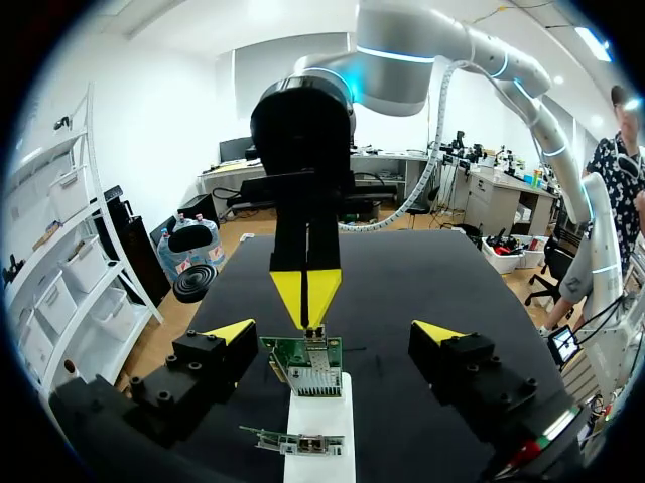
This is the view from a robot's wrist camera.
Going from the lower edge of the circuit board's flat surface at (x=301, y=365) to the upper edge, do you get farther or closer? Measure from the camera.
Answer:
closer
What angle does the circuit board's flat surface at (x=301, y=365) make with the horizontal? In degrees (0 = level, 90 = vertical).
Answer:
86°
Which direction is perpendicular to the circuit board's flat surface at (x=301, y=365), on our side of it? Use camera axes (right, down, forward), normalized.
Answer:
(-0.03, 0.45, -0.89)
